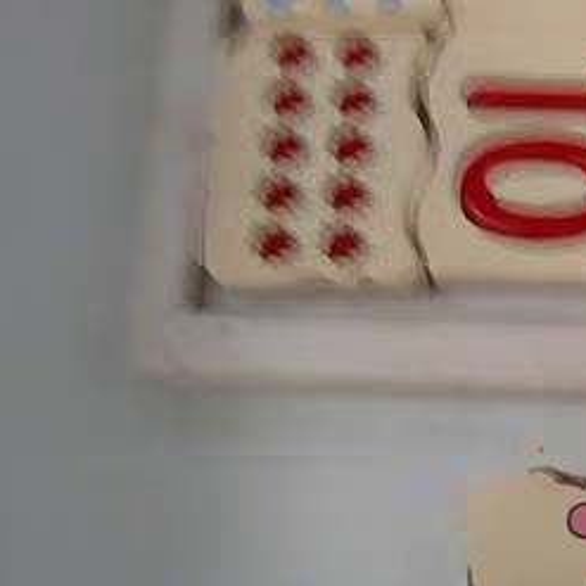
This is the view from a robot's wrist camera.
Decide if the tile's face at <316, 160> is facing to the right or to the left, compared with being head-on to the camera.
Left.

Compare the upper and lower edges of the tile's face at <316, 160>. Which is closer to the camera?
Lower.

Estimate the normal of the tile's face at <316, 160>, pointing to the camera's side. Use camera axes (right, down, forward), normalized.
(-0.29, -0.44, -0.85)

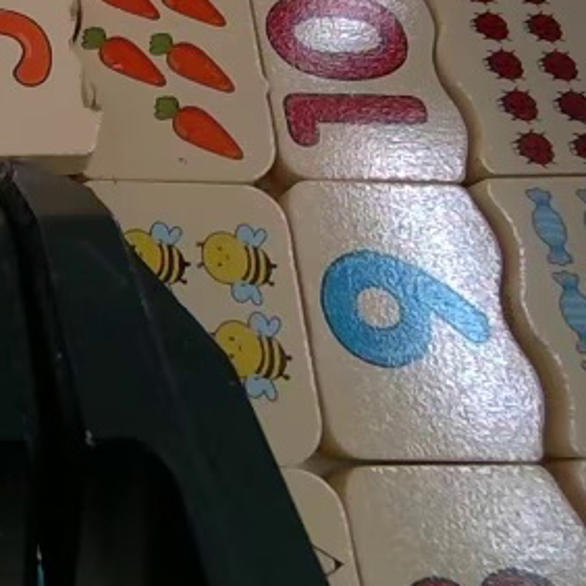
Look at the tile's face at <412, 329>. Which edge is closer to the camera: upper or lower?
Lower.

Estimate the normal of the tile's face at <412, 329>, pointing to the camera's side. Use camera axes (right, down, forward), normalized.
(0.40, -0.25, -0.88)

